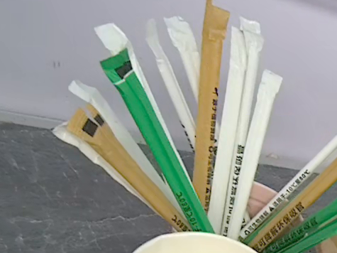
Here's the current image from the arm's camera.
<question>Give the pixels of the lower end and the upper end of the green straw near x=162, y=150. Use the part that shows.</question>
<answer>x=204, y=232 and x=112, y=52</answer>
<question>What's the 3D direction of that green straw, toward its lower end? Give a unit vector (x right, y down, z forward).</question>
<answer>x=0.32, y=0.81, z=0.49</answer>
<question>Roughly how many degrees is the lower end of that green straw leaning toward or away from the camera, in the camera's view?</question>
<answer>32 deg away from the camera.</answer>
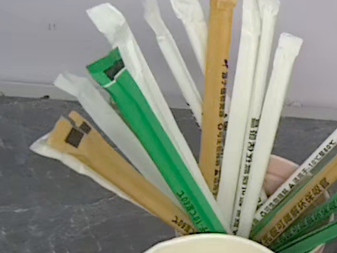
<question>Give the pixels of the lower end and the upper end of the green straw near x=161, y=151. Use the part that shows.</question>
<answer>x=214, y=236 and x=101, y=55</answer>
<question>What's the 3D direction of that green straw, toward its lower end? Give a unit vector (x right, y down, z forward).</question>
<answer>x=0.38, y=0.73, z=0.56</answer>
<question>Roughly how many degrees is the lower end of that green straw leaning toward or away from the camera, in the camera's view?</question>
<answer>37 deg away from the camera.</answer>
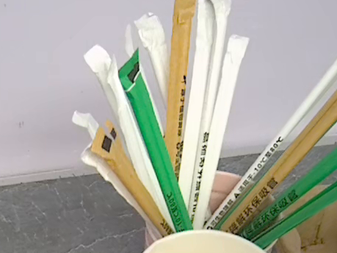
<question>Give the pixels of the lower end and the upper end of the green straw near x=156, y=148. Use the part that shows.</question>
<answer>x=185, y=230 and x=124, y=58</answer>
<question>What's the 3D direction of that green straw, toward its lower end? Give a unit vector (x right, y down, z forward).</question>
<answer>x=0.33, y=0.78, z=0.53</answer>
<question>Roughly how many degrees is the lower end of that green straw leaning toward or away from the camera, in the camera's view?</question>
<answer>34 deg away from the camera.</answer>
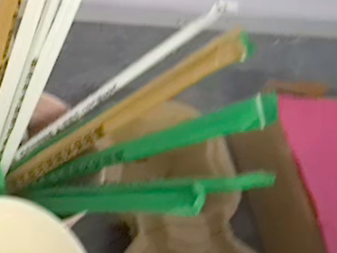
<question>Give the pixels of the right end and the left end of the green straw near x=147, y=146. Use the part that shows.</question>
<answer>x=278, y=105 and x=33, y=181</answer>
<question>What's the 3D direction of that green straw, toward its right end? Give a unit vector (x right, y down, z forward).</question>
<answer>x=0.83, y=-0.26, z=-0.50</answer>
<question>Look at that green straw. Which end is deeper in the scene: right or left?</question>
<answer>The left end.</answer>
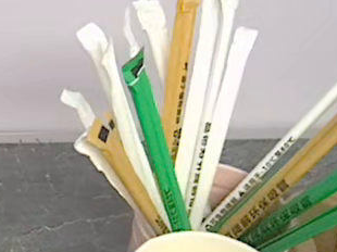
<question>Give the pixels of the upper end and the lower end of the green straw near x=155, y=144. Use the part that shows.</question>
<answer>x=128, y=54 and x=181, y=232</answer>
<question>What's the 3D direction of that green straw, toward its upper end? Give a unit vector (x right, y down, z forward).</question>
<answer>x=-0.24, y=-0.77, z=-0.60</answer>
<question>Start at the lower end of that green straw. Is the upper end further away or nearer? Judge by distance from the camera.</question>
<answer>Nearer.</answer>
